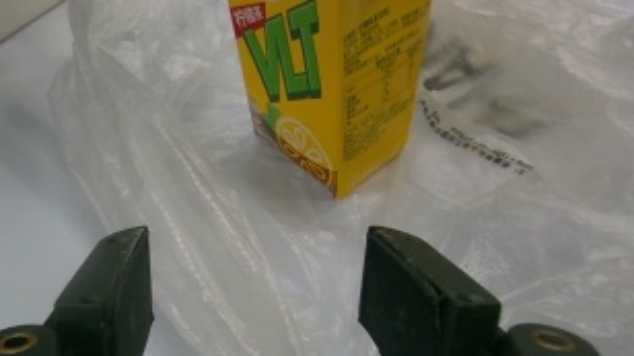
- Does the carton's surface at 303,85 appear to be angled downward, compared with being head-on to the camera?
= Yes
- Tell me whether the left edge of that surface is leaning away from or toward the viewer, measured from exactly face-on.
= Away from the viewer
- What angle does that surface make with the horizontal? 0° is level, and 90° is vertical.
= 88°
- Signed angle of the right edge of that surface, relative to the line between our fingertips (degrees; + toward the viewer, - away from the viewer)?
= 53
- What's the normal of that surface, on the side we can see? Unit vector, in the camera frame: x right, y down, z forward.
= (-0.74, 0.51, -0.44)
